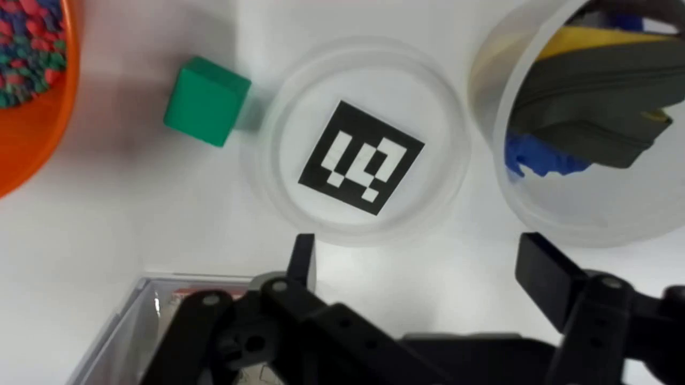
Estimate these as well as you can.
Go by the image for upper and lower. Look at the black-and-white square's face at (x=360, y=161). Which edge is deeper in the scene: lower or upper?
lower
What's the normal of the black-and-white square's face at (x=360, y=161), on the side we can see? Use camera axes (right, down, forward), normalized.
(0.04, 0.47, -0.88)
